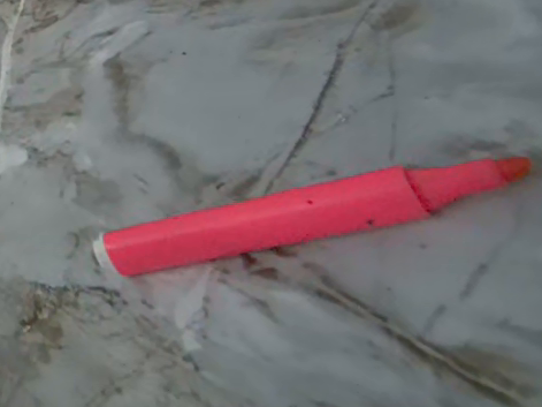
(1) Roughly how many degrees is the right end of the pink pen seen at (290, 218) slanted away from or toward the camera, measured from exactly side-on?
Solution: Toward by 12°
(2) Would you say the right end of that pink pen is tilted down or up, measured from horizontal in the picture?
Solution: Up
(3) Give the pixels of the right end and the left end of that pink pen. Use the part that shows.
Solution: (533, 168) and (98, 257)
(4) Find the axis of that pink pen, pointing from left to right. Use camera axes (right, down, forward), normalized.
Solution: (0.92, -0.32, -0.21)
